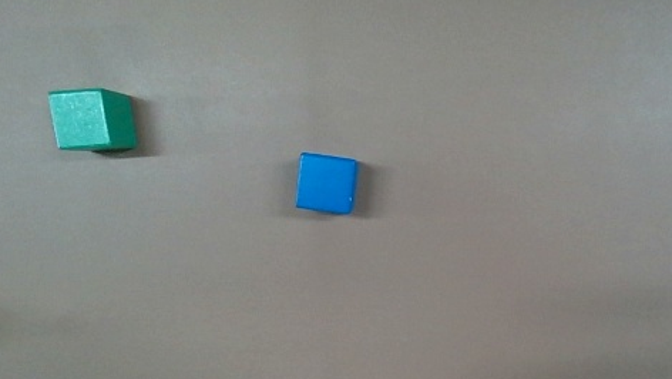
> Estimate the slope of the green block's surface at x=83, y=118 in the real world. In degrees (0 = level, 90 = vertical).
3 degrees
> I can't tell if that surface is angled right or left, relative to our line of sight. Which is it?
left
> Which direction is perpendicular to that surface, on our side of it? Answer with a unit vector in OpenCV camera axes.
(-0.16, 0.03, -0.99)
